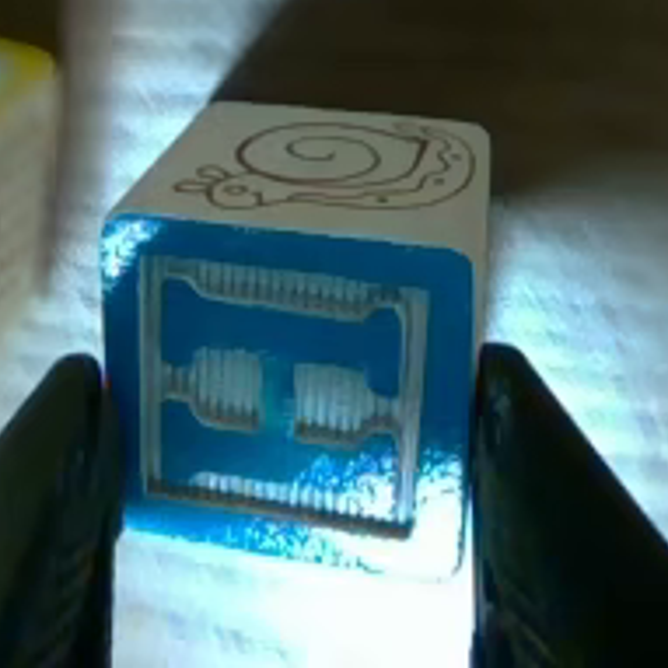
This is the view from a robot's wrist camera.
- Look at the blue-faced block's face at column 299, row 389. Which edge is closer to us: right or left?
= Right
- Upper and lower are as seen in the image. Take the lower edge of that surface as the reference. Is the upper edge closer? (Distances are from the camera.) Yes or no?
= Yes
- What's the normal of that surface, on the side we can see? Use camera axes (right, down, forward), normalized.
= x=-0.11, y=0.38, z=-0.92
